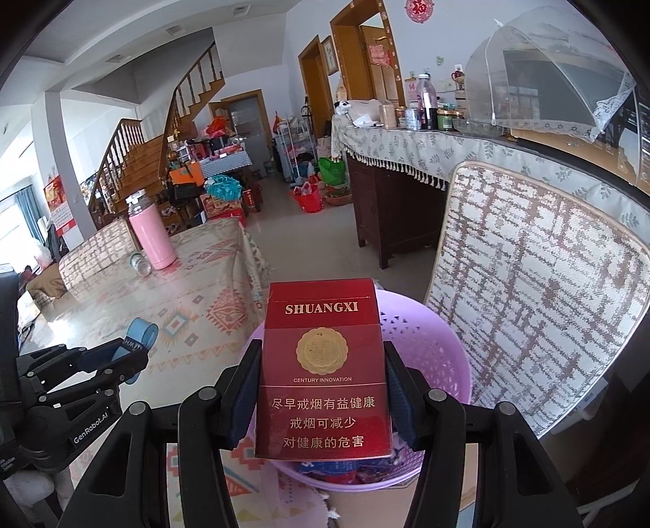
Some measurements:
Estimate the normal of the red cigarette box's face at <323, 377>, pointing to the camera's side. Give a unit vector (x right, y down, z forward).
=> (-0.06, -0.64, -0.77)
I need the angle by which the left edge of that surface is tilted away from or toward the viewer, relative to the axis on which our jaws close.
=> 4° away.
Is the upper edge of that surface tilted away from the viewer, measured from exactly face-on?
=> Yes.
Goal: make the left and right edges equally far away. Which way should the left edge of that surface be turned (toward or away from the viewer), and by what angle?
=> Turn it 3° toward the viewer.
